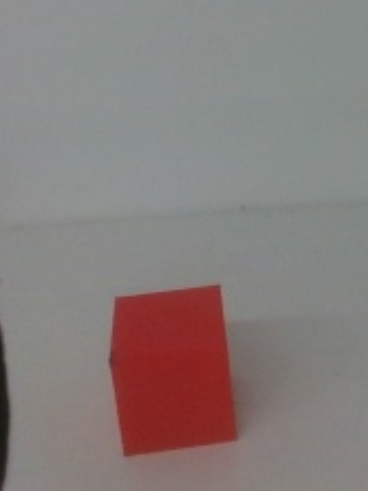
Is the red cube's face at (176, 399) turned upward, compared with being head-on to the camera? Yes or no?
no
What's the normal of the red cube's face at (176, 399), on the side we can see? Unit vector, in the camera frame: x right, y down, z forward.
(0.04, 0.47, -0.88)
